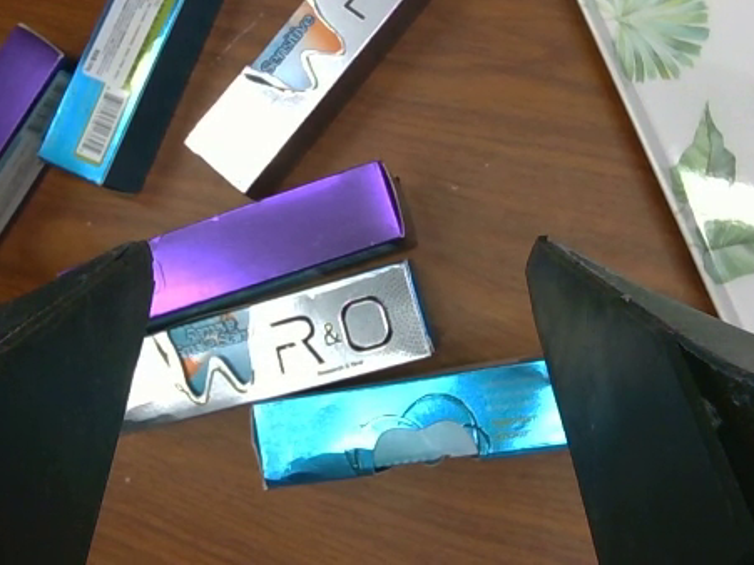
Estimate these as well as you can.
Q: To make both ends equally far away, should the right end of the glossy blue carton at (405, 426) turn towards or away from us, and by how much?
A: turn it 8° away from us
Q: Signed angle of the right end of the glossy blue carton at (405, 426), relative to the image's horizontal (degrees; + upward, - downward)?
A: 9
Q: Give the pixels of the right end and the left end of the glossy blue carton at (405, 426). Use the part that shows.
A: (556, 401) and (255, 449)
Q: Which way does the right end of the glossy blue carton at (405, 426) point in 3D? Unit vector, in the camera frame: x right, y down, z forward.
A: x=0.97, y=-0.19, z=-0.14
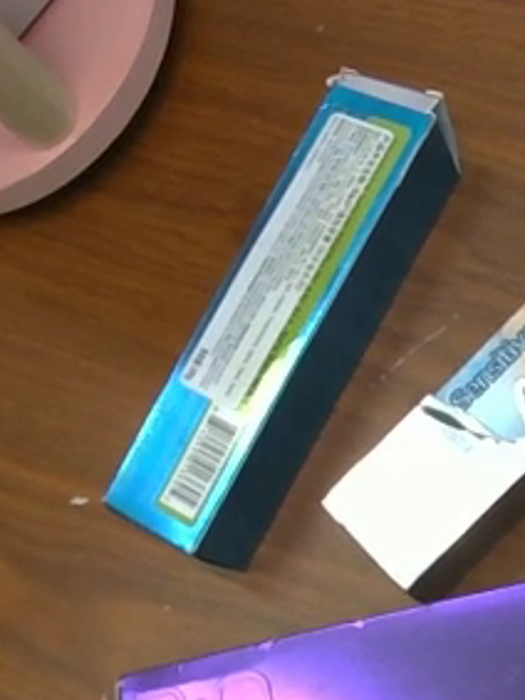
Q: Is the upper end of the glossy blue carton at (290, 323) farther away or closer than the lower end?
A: farther away
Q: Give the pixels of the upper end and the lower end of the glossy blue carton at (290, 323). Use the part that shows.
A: (423, 85) and (168, 542)
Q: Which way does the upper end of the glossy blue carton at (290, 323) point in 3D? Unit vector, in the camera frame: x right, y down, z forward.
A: x=0.50, y=-0.86, z=0.11
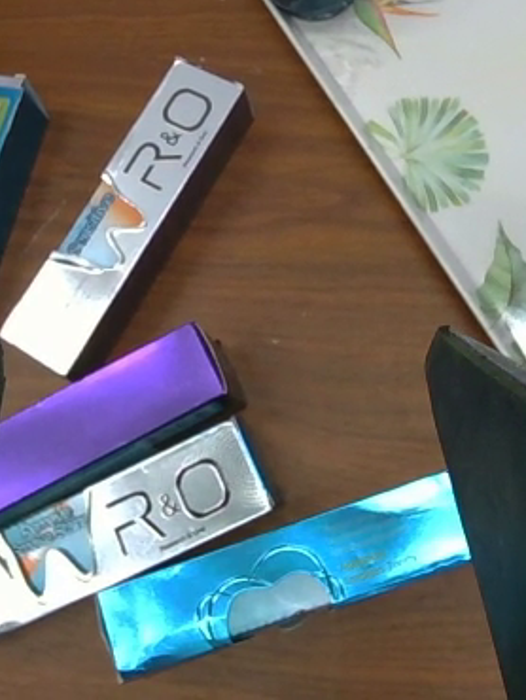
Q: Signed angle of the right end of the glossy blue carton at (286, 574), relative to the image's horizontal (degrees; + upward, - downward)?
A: 20
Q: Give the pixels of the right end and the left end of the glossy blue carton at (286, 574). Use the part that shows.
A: (462, 511) and (105, 638)
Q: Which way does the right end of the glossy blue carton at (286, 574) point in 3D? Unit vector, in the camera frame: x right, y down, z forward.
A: x=0.93, y=-0.36, z=-0.07
